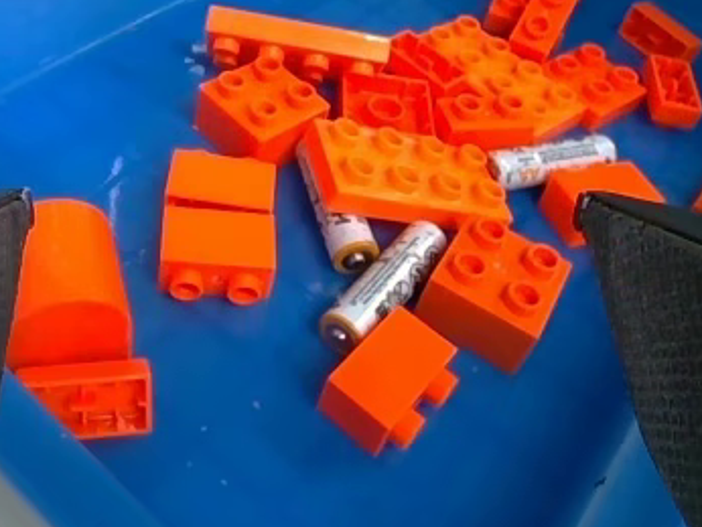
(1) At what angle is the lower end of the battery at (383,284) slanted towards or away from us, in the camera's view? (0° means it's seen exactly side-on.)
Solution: towards by 34°
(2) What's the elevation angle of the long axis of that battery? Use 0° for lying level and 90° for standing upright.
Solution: 2°
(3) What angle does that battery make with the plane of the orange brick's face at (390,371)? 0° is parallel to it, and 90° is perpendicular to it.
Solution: 2°
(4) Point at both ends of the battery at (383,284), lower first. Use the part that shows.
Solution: (328,342) and (438,227)
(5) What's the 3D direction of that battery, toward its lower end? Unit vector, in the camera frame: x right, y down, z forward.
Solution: (-0.59, 0.59, -0.55)
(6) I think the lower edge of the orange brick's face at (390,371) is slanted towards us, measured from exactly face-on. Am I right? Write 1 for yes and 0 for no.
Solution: 1
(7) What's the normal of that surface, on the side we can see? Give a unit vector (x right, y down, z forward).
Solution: (0.18, -0.61, -0.77)
